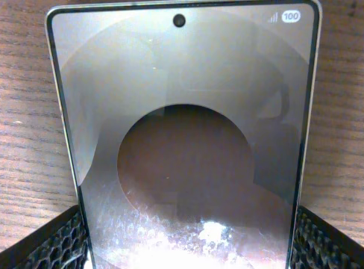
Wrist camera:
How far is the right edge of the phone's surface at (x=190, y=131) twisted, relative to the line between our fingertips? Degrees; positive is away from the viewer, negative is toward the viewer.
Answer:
0
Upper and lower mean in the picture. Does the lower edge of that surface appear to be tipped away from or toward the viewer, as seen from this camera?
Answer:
away from the viewer
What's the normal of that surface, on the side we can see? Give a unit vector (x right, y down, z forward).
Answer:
(-0.02, 0.29, -0.96)
